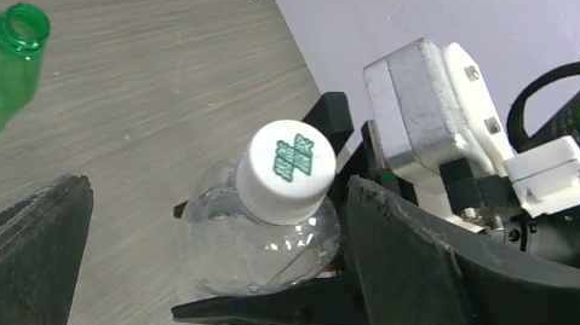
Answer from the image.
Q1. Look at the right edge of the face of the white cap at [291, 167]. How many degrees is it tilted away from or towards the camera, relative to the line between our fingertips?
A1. 6° away from the camera

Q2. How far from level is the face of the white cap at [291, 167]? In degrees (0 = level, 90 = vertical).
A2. 35°

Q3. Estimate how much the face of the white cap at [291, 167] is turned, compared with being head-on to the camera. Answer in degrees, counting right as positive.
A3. 14

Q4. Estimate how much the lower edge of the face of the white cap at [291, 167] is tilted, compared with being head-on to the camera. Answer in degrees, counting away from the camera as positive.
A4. -23

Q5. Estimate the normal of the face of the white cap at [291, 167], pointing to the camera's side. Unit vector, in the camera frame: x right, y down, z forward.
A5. (0.22, -0.40, -0.89)

